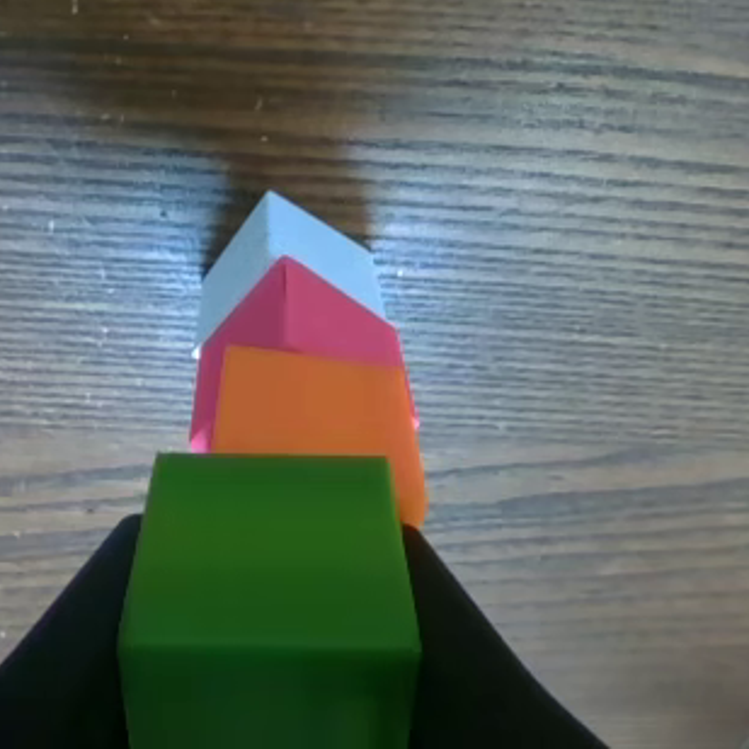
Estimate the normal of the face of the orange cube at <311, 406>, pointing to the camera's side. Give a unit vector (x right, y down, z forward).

[0.29, -0.68, -0.67]

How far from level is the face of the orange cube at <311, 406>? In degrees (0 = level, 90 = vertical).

81 deg.

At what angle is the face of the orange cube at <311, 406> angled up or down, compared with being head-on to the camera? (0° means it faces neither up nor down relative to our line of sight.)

Up by 42 deg.

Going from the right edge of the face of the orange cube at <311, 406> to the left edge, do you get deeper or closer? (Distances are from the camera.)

Closer.

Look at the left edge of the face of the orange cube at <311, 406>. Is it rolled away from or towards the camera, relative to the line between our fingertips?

Towards.

